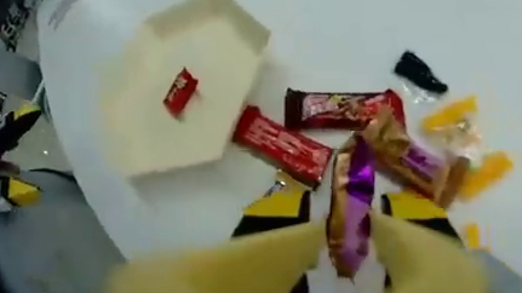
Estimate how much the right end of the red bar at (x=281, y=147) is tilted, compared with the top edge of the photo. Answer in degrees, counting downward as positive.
31
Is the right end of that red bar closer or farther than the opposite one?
Closer.
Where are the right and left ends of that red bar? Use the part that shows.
(x=326, y=172) and (x=237, y=120)
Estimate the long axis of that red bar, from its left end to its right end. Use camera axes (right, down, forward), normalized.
x=0.76, y=0.48, z=-0.43
